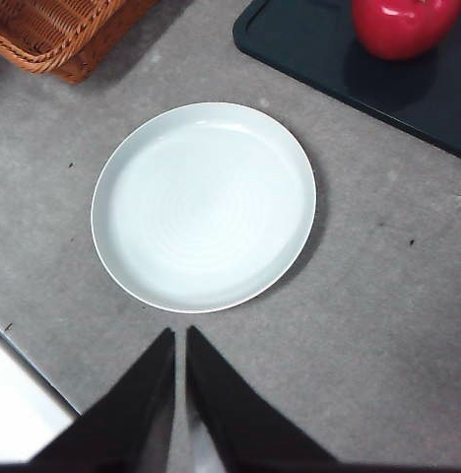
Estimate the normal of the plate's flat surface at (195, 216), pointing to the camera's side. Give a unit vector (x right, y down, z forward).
x=-0.14, y=-0.33, z=-0.94
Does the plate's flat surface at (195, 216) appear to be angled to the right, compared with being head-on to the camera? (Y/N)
N
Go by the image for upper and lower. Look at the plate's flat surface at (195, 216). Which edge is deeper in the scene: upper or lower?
The upper edge
